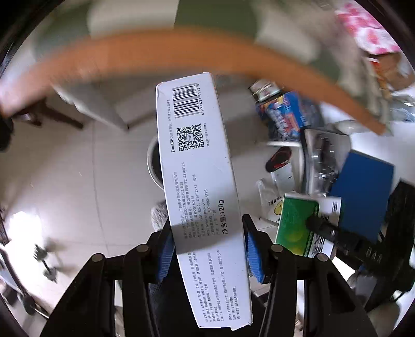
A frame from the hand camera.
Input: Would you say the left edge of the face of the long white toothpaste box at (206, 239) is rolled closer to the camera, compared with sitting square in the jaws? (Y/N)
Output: N
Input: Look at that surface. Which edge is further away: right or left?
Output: left
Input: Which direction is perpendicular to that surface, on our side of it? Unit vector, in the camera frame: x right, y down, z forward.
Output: [-0.15, -0.08, -0.99]
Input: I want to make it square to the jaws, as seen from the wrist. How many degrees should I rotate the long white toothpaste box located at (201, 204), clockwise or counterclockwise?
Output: turn it 11 degrees CW
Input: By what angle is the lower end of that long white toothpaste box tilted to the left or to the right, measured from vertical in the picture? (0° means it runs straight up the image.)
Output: 10 degrees right
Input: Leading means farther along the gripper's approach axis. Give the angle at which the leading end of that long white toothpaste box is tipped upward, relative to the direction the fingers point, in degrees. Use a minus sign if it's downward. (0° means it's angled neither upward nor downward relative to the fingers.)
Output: 70
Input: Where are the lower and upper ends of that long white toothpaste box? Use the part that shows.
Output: (227, 331) and (182, 75)
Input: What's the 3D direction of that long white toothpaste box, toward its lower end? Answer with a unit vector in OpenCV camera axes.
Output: [0.17, 0.98, -0.14]
